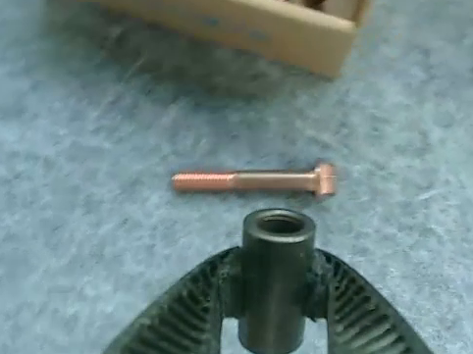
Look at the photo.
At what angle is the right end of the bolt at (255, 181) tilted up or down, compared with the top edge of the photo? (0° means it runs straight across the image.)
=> Up by 1 deg.
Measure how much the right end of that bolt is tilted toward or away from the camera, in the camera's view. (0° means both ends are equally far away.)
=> Toward the camera by 11 deg.
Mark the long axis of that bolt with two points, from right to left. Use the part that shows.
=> (336, 180) and (172, 182)
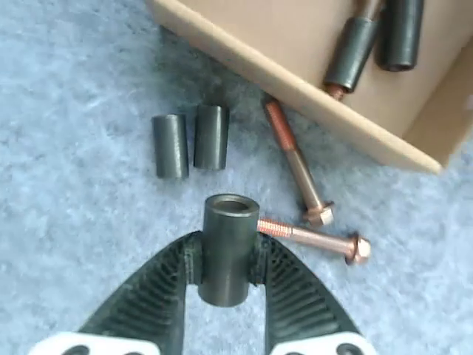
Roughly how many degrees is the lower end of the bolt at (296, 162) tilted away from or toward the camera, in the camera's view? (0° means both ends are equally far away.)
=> Away from the camera by 2 deg.
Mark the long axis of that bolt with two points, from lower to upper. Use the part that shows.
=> (324, 225) and (268, 99)
